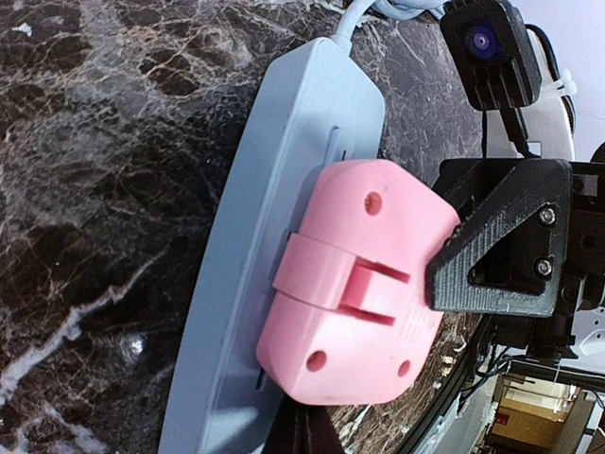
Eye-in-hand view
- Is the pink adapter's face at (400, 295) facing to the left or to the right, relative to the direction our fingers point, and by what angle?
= 28 degrees to the right
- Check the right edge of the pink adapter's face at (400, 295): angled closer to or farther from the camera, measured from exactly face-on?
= farther from the camera
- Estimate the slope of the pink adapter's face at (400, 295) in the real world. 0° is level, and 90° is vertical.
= 17 degrees
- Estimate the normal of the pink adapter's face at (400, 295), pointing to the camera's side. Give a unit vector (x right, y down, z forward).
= (0.46, 0.07, -0.89)
